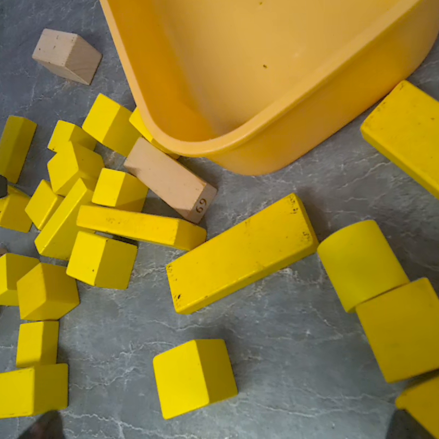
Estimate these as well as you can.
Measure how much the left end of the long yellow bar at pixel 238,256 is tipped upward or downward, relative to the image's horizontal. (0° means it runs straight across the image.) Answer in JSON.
{"direction": "down", "degrees": 29}
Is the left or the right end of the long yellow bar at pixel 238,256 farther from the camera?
Left
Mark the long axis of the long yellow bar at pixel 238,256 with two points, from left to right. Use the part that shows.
168,295 and 308,217
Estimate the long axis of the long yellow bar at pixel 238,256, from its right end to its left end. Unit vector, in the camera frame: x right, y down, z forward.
[-0.81, 0.47, 0.34]
